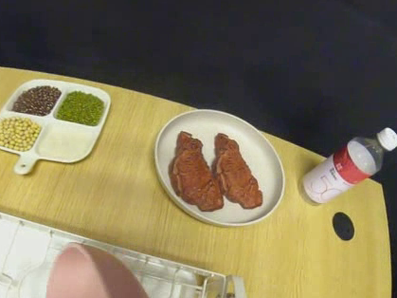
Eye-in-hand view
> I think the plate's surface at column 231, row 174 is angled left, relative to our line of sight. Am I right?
no
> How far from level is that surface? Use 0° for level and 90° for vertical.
2°
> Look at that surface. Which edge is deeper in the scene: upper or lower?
upper
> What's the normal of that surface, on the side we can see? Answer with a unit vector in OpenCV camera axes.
x=0.30, y=-0.56, z=-0.77
